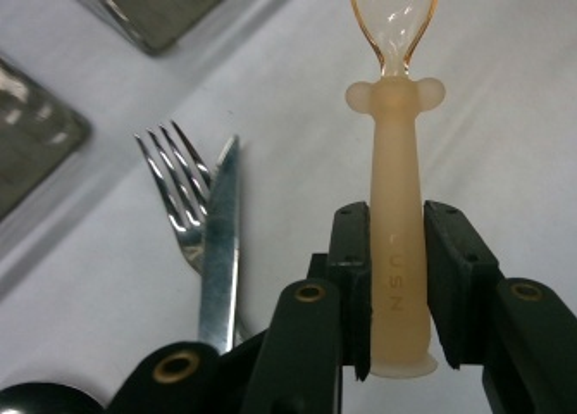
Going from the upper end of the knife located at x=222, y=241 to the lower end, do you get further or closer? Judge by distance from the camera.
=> Closer
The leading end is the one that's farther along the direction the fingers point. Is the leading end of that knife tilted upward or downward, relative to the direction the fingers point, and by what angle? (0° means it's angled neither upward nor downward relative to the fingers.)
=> 56 deg upward
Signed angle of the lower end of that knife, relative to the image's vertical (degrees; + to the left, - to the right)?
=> 4
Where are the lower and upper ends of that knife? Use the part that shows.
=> x=214, y=353 and x=229, y=136
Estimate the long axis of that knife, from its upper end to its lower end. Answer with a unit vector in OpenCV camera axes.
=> [-0.02, 0.96, -0.29]
